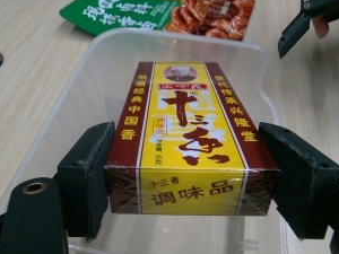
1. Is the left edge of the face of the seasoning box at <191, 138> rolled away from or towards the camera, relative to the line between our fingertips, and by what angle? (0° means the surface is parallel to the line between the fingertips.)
1° towards the camera.
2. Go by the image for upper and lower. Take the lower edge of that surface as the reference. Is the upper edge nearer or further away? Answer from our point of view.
Further away.
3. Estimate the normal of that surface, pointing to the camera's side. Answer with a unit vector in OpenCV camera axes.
[0.04, -0.82, -0.56]
